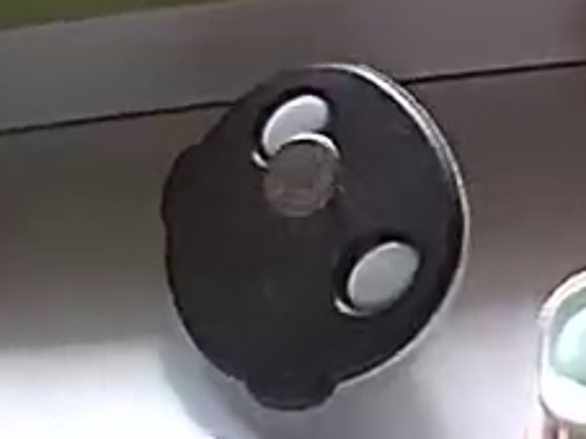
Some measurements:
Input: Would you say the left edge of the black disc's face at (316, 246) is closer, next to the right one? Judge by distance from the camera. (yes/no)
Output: No
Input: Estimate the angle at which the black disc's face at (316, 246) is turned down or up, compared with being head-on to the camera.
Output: Up by 23°
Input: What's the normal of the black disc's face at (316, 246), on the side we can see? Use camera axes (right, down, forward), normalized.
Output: (-0.42, -0.37, -0.83)
